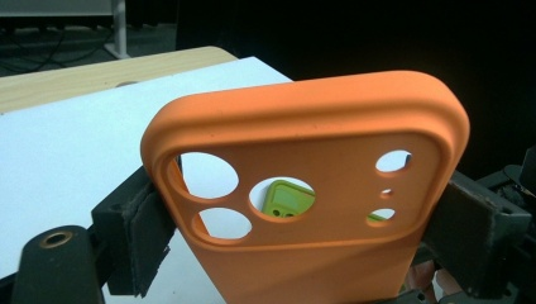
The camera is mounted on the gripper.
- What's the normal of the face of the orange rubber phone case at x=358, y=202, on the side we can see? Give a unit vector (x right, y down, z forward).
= [-0.04, 0.62, -0.79]
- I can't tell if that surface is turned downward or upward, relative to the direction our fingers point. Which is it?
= downward
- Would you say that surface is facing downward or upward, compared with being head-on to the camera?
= downward
